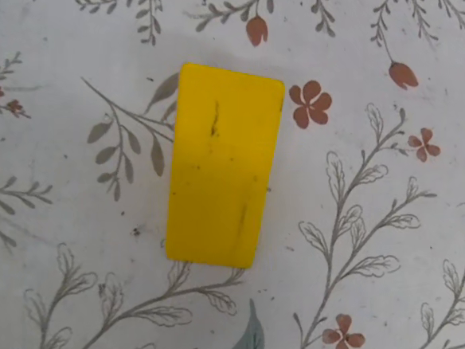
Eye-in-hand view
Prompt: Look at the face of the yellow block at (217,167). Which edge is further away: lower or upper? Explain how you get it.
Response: Normal (right, down, forward): (0.01, 0.39, -0.92)
Result: Lower.

